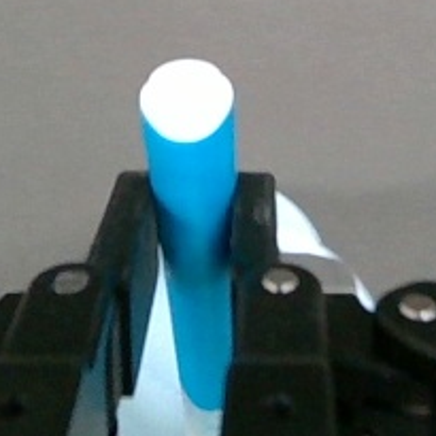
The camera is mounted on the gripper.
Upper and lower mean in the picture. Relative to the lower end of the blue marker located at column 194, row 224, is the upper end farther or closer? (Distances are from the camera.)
Closer.
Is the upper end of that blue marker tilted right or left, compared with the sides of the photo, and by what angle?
Left by 4 degrees.
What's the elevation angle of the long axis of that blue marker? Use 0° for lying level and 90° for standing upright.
38 degrees.
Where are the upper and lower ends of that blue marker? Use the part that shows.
column 184, row 60 and column 206, row 410
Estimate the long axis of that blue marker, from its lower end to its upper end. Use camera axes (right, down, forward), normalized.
(-0.03, -0.66, -0.75)
